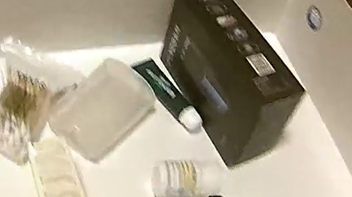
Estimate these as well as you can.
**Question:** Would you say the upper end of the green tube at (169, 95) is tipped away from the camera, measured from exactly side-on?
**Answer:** Yes.

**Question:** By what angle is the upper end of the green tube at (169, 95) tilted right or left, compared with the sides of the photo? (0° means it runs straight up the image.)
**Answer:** Left by 39 degrees.

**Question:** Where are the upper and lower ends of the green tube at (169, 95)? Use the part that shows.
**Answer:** (140, 59) and (197, 130)

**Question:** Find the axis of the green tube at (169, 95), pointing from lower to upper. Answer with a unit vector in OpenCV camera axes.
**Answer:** [-0.54, -0.66, 0.52]

